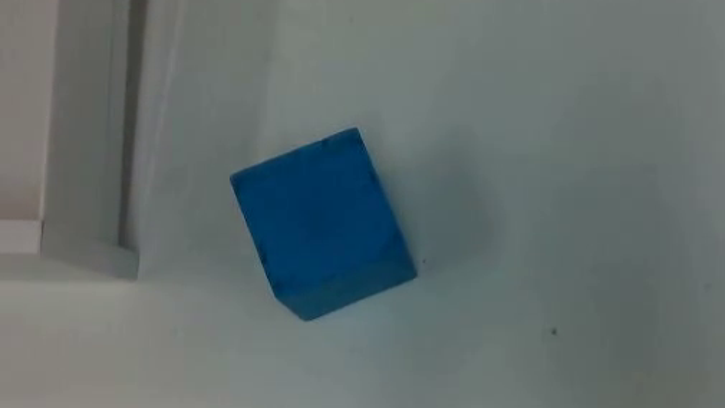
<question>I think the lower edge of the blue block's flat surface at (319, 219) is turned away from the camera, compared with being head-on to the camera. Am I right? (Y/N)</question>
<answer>N</answer>
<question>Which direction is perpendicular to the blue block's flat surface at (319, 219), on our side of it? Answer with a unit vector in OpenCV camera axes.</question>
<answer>[-0.15, -0.32, -0.94]</answer>
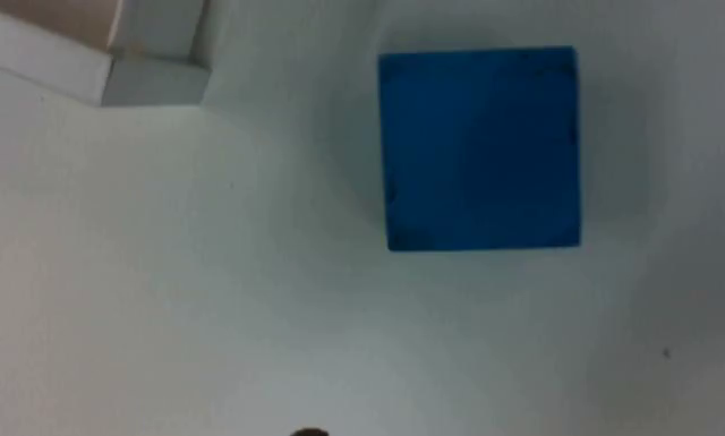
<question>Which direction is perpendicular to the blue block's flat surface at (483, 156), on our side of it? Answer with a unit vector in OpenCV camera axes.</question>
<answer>[-0.04, 0.01, -1.00]</answer>
